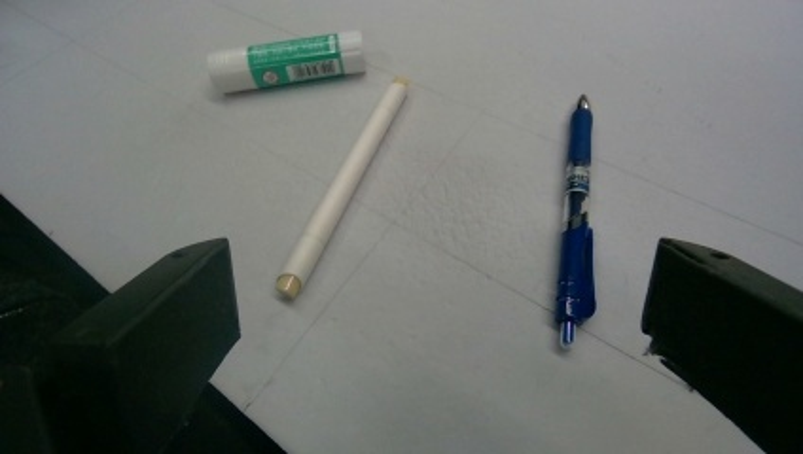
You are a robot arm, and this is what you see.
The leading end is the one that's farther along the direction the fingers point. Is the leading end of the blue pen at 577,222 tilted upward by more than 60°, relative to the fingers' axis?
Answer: Nope
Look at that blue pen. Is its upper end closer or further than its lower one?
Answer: Further
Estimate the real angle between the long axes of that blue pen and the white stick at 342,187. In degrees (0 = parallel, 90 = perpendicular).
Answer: 8°
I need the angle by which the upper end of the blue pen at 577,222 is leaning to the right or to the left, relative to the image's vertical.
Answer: 2° right
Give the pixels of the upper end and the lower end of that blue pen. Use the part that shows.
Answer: 580,95 and 573,348
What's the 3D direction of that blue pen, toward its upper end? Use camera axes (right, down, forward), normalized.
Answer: (0.22, -0.85, 0.47)
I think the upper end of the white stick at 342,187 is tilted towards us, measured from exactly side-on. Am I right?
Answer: Nope
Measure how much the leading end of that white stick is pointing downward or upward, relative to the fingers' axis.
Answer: 44° up
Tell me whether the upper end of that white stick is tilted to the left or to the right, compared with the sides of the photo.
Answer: Right
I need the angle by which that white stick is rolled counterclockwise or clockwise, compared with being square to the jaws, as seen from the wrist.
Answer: 29° CW
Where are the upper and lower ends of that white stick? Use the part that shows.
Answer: 403,78 and 283,295
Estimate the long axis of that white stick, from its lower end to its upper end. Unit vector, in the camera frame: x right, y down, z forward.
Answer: (0.36, -0.81, 0.46)
